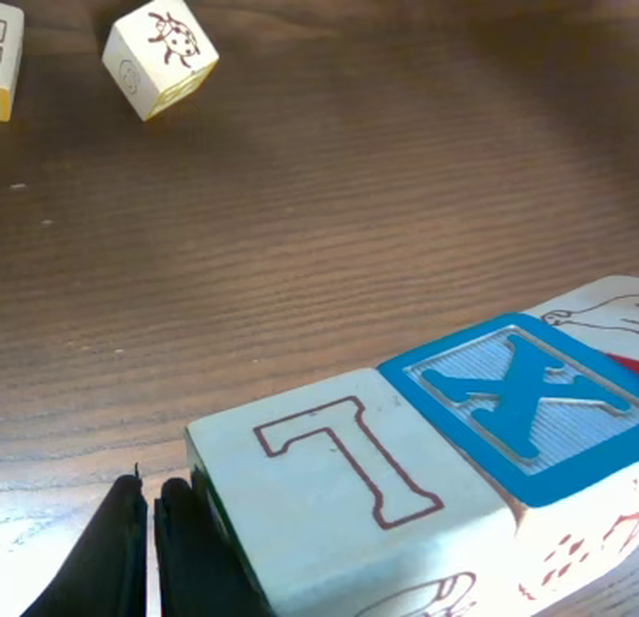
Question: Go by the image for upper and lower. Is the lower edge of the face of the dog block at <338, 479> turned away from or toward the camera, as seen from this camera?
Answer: toward the camera

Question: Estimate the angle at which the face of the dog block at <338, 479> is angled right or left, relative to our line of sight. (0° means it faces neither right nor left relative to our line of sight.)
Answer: right by 7 degrees

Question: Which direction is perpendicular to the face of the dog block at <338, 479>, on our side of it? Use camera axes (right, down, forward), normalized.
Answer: (0.05, -0.78, -0.63)

